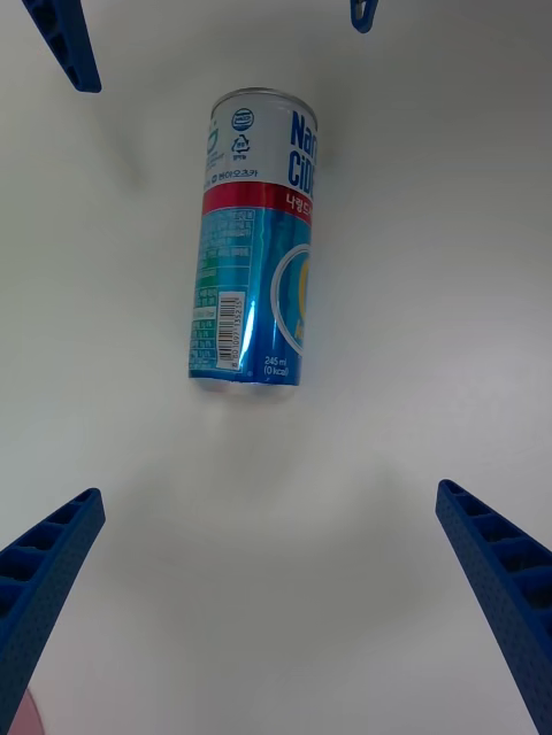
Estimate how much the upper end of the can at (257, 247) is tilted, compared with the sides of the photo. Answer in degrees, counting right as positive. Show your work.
Ends: upper (265, 88); lower (250, 383)
Result: 3
